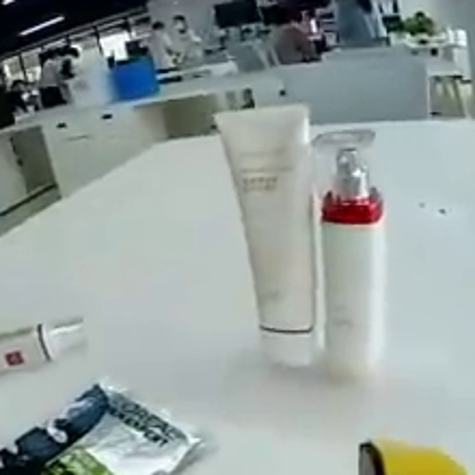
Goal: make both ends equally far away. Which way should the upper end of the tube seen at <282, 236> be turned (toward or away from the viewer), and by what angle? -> turn it 23 degrees away from the viewer
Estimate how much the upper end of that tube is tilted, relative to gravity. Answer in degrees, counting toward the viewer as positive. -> -3
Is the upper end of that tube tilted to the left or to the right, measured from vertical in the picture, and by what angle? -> 8 degrees left
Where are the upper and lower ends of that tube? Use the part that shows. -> <257, 106> and <296, 367>
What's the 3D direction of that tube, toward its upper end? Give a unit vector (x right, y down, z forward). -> [-0.17, -0.92, -0.34]
